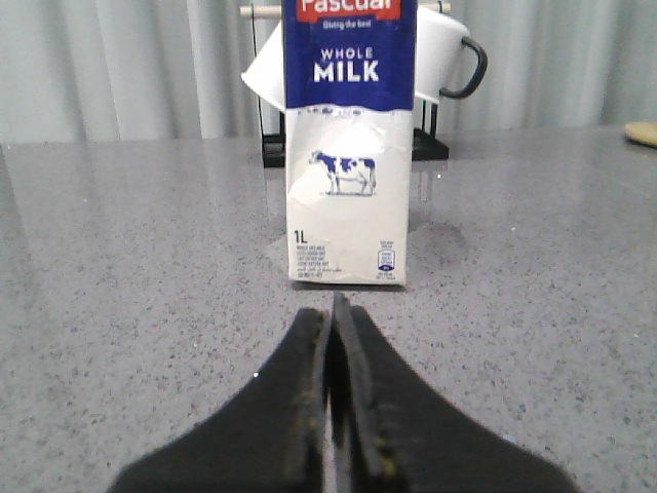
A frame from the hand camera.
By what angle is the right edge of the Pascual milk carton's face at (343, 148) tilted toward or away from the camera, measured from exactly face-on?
toward the camera by 4°

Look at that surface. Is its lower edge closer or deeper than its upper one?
deeper

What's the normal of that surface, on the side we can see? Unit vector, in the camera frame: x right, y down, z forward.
[-0.09, 0.37, -0.92]

